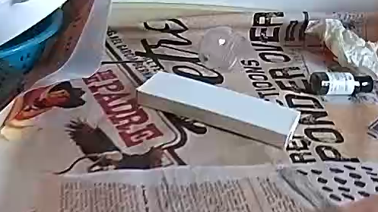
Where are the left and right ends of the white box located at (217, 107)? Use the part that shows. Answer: (138, 85) and (295, 132)
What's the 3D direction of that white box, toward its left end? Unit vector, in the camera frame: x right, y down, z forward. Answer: x=-0.91, y=-0.27, z=0.31
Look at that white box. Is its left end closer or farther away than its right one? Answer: Farther away.
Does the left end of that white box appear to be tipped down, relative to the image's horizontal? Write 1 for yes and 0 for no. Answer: 0
